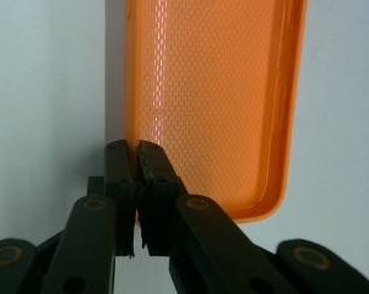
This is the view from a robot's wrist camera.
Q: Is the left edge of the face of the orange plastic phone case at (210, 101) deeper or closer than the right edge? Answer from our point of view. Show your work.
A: Normal (right, down, forward): [0.47, 0.13, -0.87]
Result: Closer.
